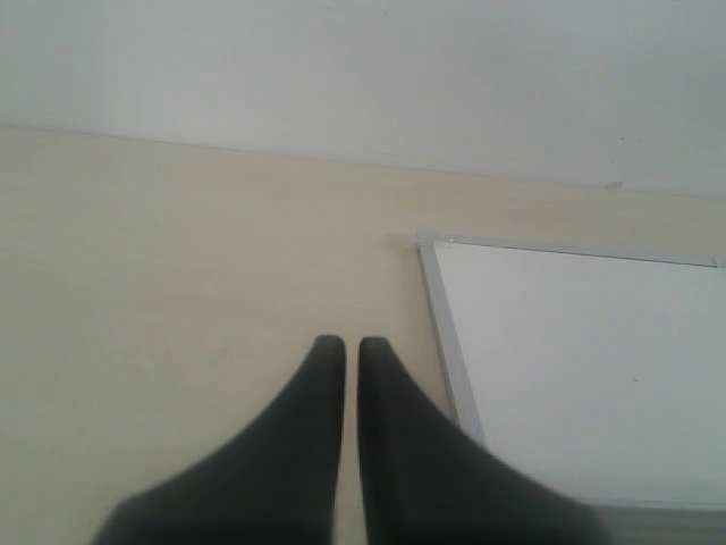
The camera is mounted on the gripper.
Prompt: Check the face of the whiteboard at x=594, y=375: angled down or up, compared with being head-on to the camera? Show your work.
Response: Normal (right, down, forward): (0.09, -0.82, -0.57)
Result: up

